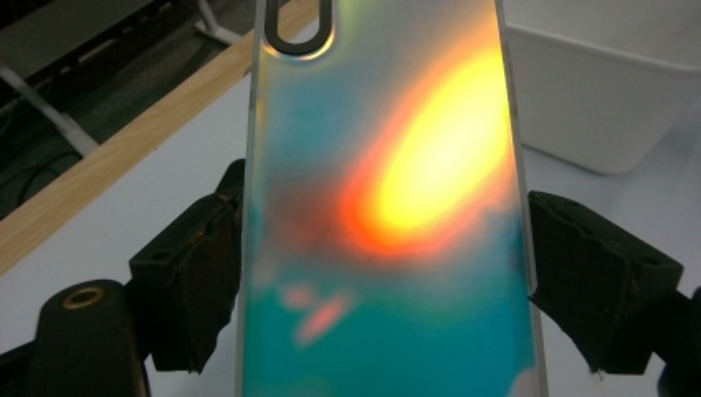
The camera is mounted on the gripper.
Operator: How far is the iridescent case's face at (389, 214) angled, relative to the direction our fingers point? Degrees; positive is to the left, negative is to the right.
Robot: 0
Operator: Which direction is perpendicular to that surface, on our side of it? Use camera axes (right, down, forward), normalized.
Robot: (0.01, -0.16, -0.99)
